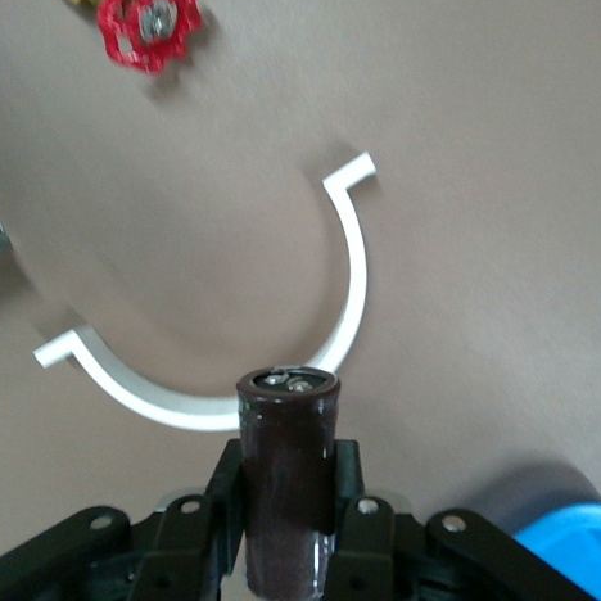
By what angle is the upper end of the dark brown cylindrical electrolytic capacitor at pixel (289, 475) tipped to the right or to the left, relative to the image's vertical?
1° to the right
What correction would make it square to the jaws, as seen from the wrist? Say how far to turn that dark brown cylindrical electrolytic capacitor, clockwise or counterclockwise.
turn it 2° counterclockwise
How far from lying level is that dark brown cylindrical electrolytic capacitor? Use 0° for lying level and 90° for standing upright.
2°
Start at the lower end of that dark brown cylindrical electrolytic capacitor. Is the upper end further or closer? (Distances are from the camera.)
closer
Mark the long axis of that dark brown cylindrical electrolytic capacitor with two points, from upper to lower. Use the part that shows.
(290, 366) and (287, 600)
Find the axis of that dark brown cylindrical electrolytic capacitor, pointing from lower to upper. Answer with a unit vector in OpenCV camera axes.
(0.02, -0.99, -0.15)
